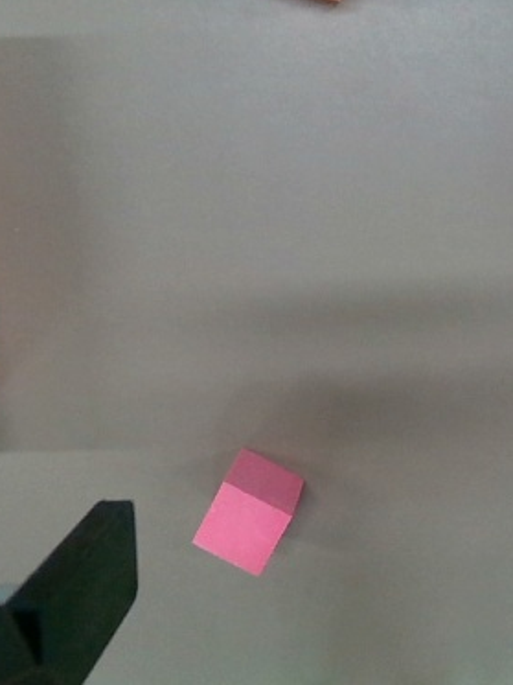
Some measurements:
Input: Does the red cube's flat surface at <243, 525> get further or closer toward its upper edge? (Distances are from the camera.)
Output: Closer.
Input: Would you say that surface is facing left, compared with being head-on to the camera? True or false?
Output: True.
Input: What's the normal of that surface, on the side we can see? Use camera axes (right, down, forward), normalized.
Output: (-0.23, 0.26, -0.94)
